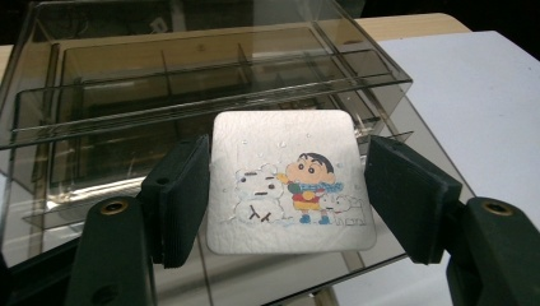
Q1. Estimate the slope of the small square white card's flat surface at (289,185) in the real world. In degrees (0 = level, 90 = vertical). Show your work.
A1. Normal (right, down, forward): [0.02, -0.42, -0.91]
Up: [0.11, -0.58, -0.81]
Result: 12°.

